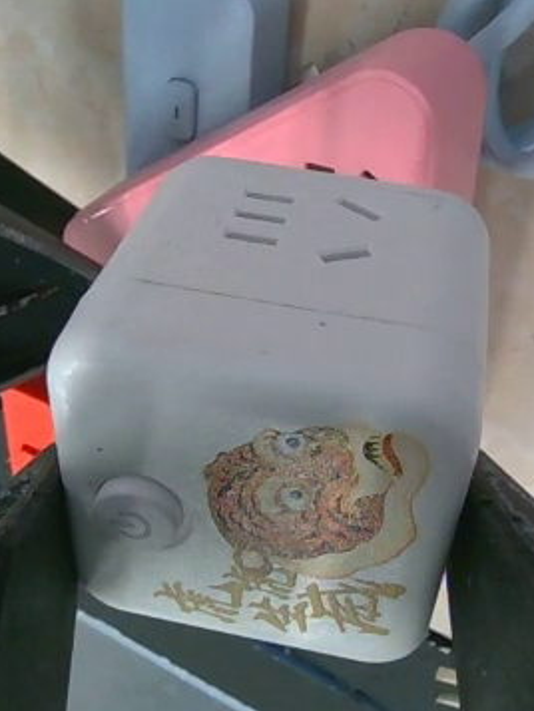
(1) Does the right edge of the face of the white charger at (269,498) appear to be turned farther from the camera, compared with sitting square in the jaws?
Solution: no
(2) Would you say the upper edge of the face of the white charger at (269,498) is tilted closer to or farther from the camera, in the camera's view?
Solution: closer to the camera
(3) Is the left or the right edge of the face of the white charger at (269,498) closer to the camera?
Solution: the right edge
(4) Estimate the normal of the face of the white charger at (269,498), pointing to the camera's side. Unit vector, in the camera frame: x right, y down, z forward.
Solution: x=-0.17, y=0.55, z=-0.82
